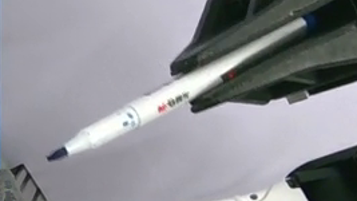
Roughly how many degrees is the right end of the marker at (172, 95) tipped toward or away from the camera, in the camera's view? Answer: 34 deg away from the camera
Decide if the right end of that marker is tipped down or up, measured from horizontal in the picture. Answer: up
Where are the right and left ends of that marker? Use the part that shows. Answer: (313, 19) and (49, 162)
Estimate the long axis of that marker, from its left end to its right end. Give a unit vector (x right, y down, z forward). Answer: (0.74, -0.42, 0.53)
